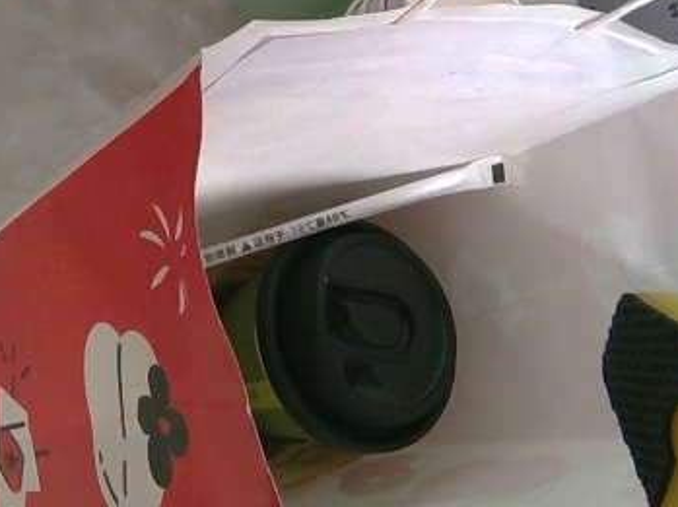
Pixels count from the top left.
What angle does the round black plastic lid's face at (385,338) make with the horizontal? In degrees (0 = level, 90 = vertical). 6 deg
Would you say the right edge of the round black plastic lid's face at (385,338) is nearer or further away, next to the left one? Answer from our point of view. further away
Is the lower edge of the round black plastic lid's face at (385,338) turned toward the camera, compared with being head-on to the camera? yep
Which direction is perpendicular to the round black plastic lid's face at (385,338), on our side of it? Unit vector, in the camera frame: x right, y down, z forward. [0.54, -0.28, -0.80]
